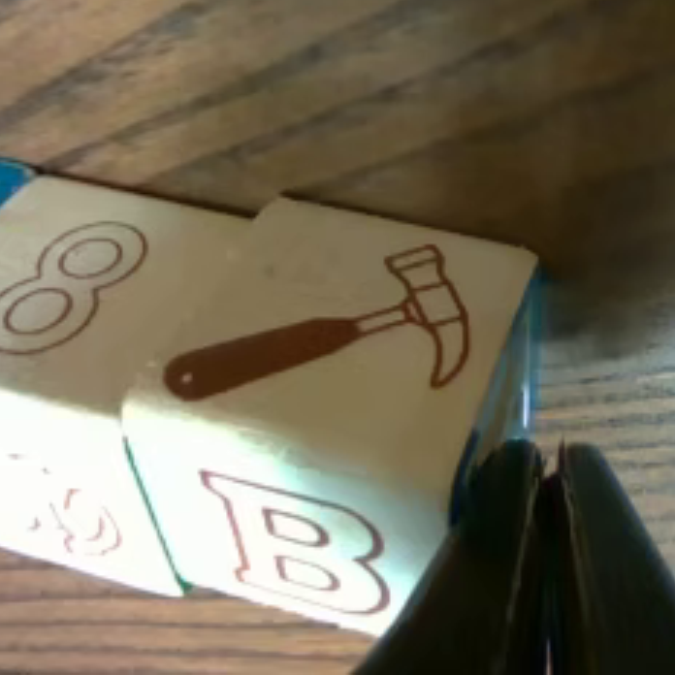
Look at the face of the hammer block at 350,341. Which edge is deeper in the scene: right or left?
Left.
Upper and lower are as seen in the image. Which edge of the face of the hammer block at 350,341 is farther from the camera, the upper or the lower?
Upper.
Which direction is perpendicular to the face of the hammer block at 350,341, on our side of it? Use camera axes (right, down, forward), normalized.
(-0.11, -0.68, -0.72)
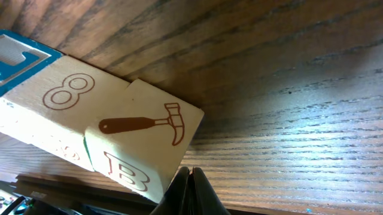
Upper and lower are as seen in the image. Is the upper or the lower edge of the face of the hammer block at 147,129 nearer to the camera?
Lower.
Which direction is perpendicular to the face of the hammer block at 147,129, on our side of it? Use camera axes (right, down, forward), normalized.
(0.18, -0.52, -0.83)
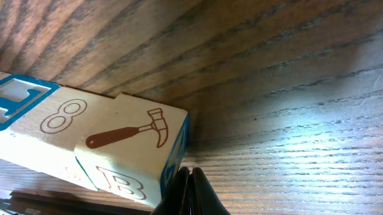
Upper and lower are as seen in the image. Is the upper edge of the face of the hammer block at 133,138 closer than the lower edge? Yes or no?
No.
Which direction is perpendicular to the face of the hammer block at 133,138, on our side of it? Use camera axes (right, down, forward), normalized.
(0.04, -0.69, -0.73)
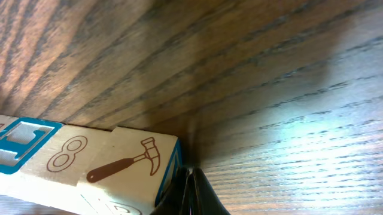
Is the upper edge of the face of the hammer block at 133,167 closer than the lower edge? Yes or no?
No.
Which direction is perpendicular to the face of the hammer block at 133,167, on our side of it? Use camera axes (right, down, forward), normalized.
(-0.11, -0.67, -0.73)
